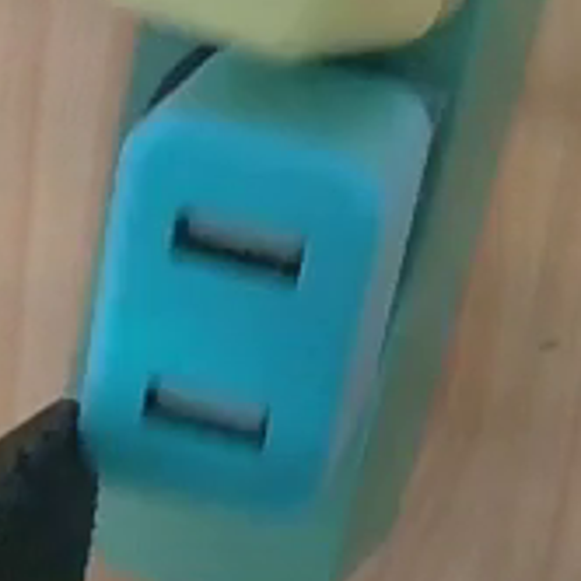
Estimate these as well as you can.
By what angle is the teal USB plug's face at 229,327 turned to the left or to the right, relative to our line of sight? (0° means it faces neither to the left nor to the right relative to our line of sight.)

16° left

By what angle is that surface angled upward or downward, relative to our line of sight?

19° down

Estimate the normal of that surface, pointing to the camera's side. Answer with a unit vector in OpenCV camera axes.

[-0.23, 0.28, -0.93]

